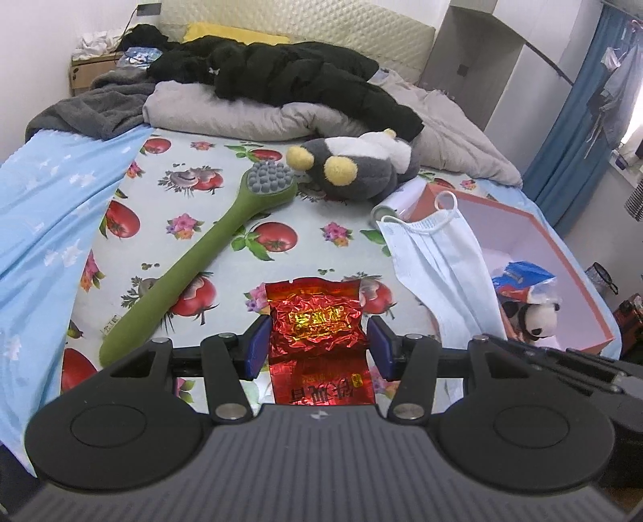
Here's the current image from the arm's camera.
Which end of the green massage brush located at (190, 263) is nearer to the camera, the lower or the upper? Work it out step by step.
Ends: upper (286, 166); lower (105, 368)
Axis, lower to upper (right, down, forward): [0.32, -0.63, 0.71]
Result: The lower end

